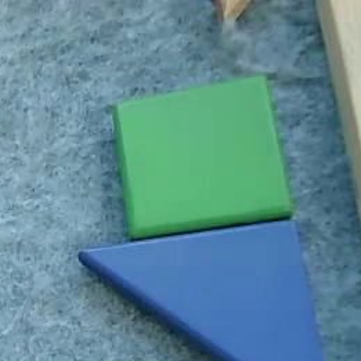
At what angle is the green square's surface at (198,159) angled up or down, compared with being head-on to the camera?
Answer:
up by 26°
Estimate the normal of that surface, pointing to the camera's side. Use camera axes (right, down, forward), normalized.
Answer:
(0.01, -0.41, -0.91)
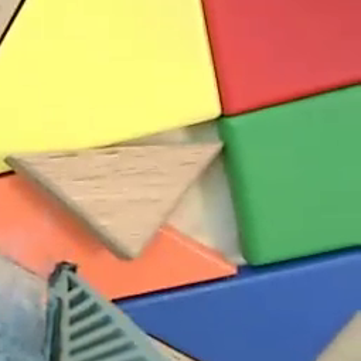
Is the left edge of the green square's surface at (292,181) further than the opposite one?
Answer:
no
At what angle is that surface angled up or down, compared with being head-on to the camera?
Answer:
down by 16°
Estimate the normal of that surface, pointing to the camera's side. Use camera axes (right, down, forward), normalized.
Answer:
(0.21, 0.25, -0.95)
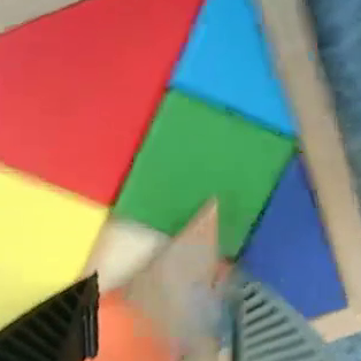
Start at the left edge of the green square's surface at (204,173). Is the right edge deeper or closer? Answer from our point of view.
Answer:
deeper
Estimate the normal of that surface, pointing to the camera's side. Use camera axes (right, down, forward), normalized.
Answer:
(0.10, 0.43, -0.90)
